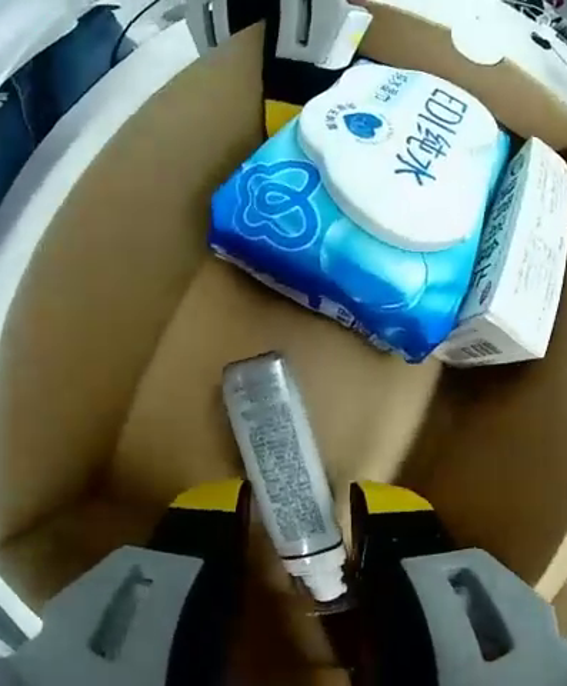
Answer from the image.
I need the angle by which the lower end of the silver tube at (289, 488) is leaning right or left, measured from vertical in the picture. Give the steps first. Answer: Ends: lower (335, 613); upper (248, 358)
Result: 19 degrees right.
